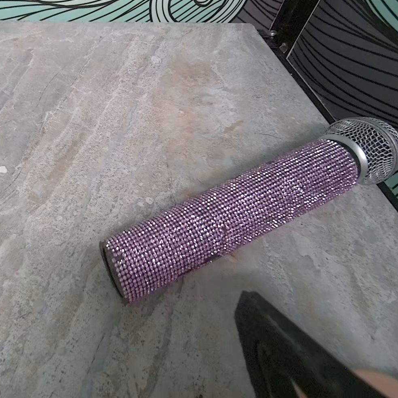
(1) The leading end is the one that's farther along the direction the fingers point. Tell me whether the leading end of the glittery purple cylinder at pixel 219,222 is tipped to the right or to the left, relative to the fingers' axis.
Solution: To the right
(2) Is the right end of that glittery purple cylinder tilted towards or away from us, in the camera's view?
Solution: Away from us
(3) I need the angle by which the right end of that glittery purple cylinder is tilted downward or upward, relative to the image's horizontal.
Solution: Upward by 29°
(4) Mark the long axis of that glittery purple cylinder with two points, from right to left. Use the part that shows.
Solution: 348,151 and 113,280
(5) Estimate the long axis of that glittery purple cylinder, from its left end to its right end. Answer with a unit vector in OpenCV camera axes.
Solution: (0.78, -0.40, 0.48)
